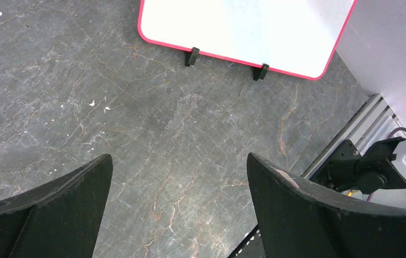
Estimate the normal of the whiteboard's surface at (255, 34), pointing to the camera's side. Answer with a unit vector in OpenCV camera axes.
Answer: [0.32, 0.44, -0.84]
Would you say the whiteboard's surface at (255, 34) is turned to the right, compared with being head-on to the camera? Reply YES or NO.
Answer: YES
